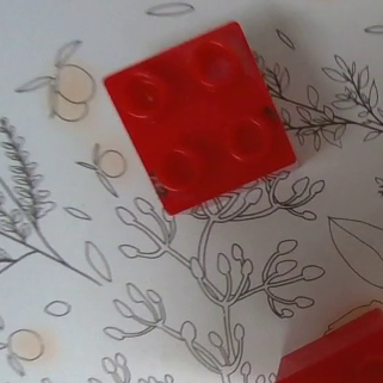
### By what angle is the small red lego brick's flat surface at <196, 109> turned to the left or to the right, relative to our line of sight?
18° left

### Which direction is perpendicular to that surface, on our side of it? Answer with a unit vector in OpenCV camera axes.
(-0.32, -0.01, -0.95)

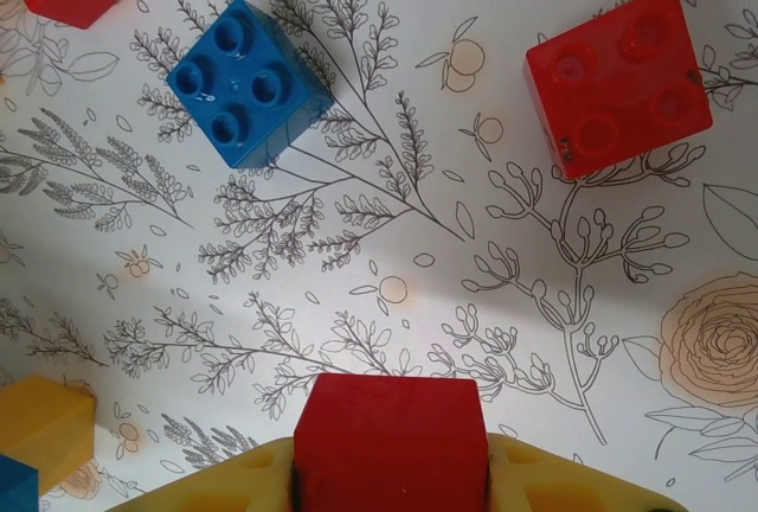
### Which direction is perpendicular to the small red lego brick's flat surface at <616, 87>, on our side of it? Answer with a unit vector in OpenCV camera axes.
(-0.30, 0.21, -0.93)

